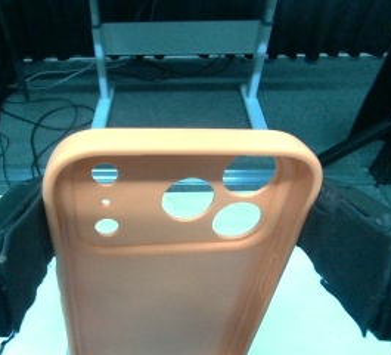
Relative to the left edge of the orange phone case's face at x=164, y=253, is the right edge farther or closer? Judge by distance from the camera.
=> Farther.
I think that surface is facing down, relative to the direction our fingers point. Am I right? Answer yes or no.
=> Yes.
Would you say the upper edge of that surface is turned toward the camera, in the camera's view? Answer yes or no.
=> Yes.
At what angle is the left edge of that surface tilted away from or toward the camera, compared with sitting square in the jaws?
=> 3° toward.
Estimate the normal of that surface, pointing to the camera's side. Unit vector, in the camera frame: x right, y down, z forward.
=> (0.20, 0.48, -0.85)
